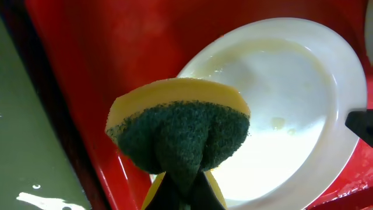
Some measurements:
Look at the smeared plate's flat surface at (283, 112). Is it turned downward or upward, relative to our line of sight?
down
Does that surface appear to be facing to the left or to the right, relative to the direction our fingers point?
right
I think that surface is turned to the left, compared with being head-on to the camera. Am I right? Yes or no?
no
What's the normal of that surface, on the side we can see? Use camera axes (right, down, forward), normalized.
[0.20, 0.33, -0.92]
